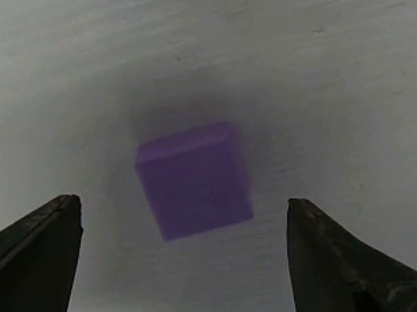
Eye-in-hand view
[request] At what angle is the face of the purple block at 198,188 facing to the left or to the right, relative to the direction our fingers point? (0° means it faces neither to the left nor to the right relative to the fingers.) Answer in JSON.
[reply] {"direction": "right", "degrees": 1}
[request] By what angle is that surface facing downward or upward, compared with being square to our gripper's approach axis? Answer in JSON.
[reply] {"direction": "up", "degrees": 27}
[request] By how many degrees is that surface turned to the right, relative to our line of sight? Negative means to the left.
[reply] 0
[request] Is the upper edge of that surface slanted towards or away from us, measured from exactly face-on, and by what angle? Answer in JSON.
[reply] {"direction": "towards", "degrees": 28}
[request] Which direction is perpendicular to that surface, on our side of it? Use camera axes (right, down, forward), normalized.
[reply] [0.02, 0.42, -0.91]
